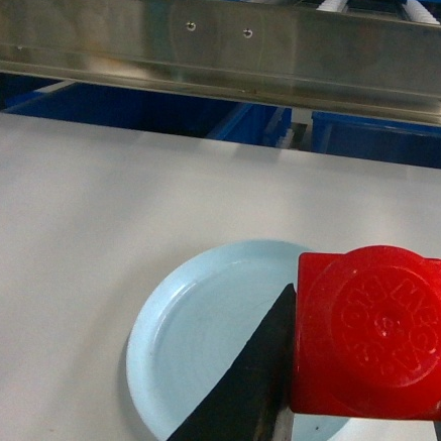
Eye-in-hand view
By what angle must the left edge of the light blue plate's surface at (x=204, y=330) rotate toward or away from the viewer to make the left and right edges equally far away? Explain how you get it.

Normal (right, down, forward): (-0.08, -0.70, -0.71)
Result: turn it toward the viewer by 8°

